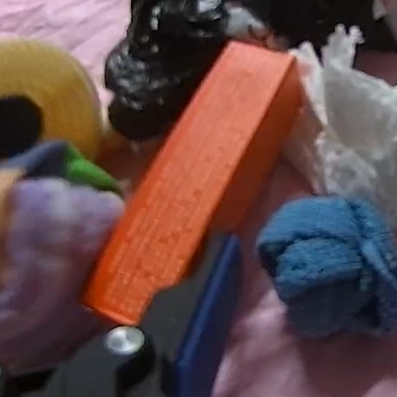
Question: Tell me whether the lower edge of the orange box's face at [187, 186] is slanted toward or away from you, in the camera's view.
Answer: toward

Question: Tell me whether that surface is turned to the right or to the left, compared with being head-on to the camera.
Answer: left

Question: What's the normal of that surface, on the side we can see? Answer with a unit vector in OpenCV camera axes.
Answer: (-0.26, -0.45, -0.85)

